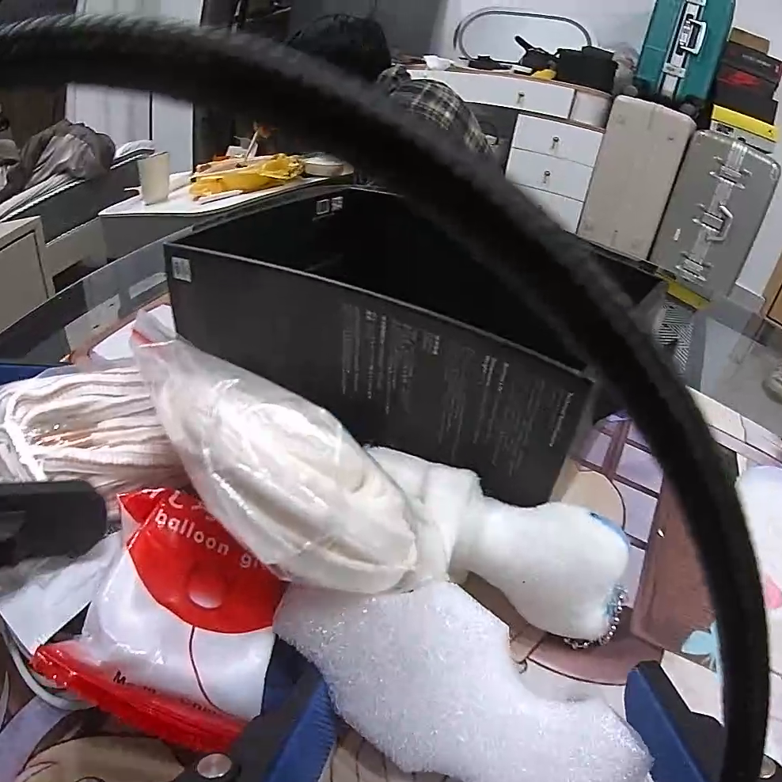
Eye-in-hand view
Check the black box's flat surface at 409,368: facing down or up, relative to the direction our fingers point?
down

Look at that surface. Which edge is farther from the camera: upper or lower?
the lower edge

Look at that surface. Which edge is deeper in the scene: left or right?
the left edge

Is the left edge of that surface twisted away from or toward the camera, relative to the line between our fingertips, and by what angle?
30° away from the camera

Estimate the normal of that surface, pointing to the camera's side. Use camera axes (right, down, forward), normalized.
x=-0.63, y=0.41, z=-0.66

